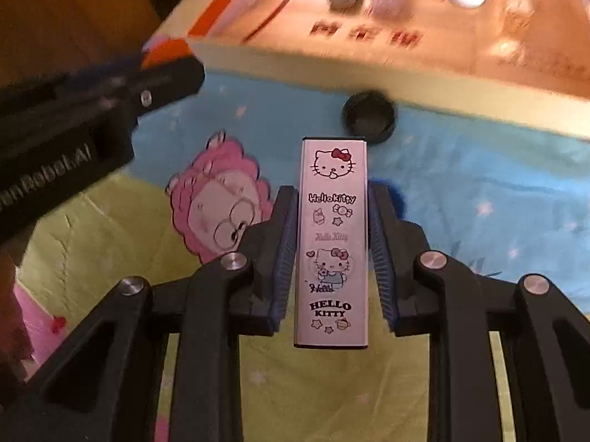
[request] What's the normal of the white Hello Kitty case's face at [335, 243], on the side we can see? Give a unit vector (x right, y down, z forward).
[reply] (-0.14, -0.24, -0.96)
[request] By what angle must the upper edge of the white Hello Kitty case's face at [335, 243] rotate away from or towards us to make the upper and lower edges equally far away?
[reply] Turn it towards us by 10°.
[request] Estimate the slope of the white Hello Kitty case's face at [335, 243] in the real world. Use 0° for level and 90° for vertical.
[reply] 7°.
